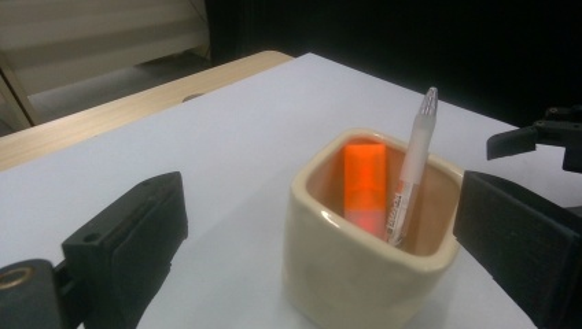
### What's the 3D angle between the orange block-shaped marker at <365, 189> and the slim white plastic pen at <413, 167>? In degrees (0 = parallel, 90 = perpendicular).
17°

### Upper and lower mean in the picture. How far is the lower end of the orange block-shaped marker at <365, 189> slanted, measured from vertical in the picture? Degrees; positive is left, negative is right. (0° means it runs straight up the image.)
-3

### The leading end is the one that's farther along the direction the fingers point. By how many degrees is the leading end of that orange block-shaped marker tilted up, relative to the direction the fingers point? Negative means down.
74

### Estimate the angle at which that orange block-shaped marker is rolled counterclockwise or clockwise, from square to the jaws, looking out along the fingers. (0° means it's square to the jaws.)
counterclockwise by 4°

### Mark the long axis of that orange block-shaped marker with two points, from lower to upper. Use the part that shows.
<367, 238> and <363, 142>

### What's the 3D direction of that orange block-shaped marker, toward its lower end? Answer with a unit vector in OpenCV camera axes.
(0.06, 1.00, 0.04)

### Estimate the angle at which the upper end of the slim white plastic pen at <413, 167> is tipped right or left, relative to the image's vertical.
right by 16°

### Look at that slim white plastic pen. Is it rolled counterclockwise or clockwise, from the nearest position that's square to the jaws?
clockwise

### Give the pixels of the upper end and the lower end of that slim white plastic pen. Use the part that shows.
<435, 87> and <391, 244>

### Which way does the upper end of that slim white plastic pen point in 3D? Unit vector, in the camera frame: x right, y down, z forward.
(0.22, -0.97, -0.12)

